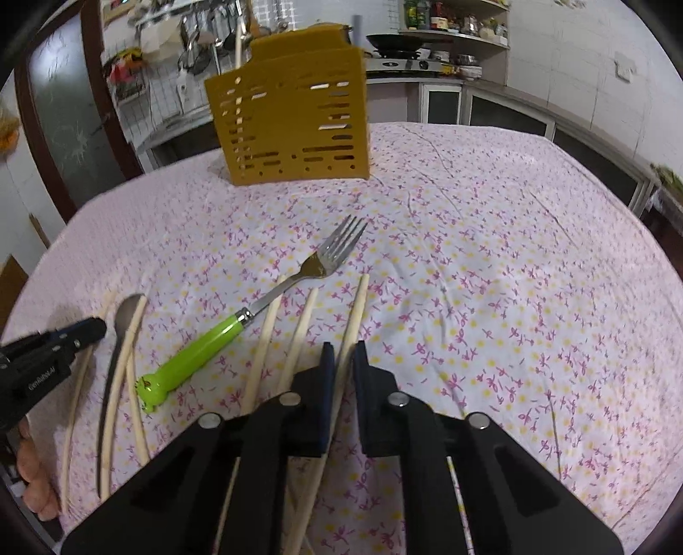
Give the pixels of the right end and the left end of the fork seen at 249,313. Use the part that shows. 369,227 and 137,402
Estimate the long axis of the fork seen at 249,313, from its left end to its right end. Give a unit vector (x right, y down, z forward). [0.69, -0.55, 0.47]
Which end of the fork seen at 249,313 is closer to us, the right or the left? Left.
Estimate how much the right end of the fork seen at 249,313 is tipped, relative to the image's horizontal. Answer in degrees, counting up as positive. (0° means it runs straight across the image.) 37
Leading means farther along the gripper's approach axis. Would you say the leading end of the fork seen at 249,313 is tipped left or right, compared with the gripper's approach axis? Right.
